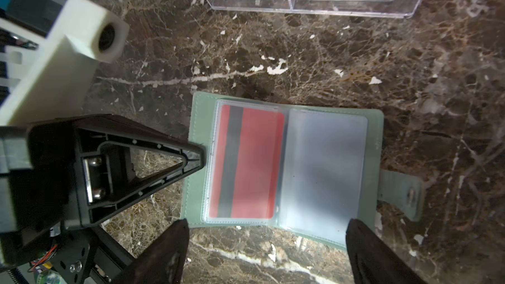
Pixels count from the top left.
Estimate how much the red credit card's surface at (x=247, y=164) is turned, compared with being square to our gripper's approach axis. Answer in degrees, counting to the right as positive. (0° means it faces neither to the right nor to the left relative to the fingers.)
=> 15
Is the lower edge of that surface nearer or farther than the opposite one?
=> Farther
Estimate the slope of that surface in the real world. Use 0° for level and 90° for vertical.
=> 36 degrees
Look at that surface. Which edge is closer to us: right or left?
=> The left edge
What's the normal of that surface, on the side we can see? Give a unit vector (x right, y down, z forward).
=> [0.17, 0.12, -0.98]
